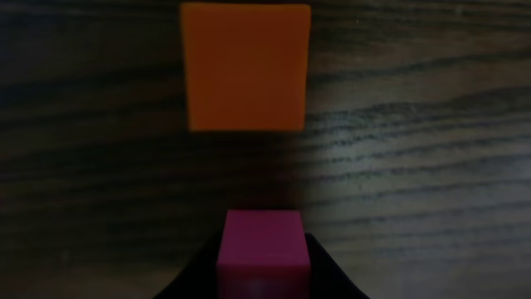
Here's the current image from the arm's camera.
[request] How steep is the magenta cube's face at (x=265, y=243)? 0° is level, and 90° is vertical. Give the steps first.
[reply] Normal (right, down, forward): x=0.05, y=-0.92, z=-0.38
Up: x=0.06, y=0.33, z=-0.94
Result: 87 degrees.
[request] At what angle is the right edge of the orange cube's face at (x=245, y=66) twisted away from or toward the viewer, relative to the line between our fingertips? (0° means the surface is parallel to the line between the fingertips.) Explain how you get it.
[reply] Normal (right, down, forward): x=0.07, y=0.34, z=-0.94
Line between the fingertips: x=1.00, y=0.01, z=-0.04
Result: 6 degrees away.
